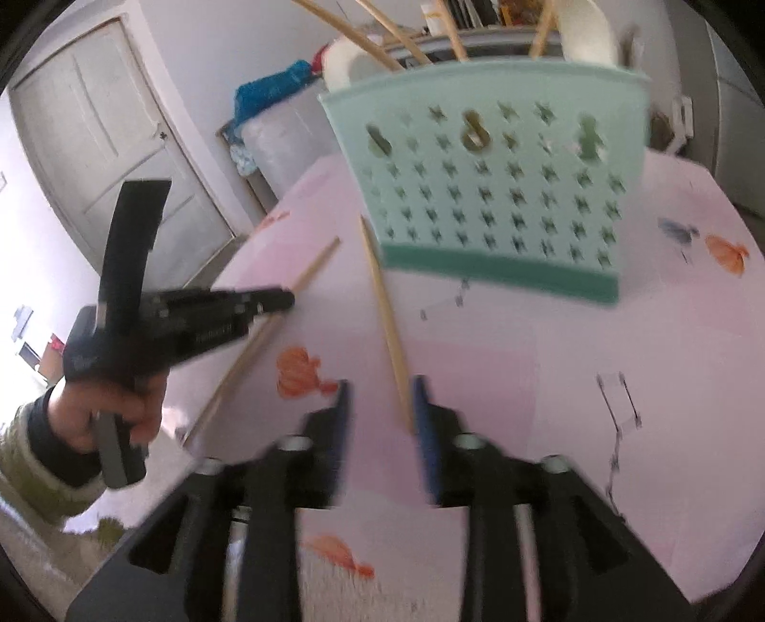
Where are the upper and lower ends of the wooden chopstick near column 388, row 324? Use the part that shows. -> column 361, row 216 and column 414, row 433
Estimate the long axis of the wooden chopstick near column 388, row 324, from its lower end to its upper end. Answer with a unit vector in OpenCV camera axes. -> [-0.17, -0.70, 0.70]
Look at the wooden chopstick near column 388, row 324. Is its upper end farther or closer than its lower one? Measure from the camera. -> farther
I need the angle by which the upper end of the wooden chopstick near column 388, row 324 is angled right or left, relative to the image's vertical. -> 14° left
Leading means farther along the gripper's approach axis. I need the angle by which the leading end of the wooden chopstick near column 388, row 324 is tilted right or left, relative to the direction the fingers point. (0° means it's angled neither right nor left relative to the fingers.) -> 11° left
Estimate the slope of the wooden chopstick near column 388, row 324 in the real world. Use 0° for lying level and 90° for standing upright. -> 1°
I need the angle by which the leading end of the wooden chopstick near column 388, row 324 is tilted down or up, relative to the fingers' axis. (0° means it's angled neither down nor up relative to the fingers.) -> 31° up
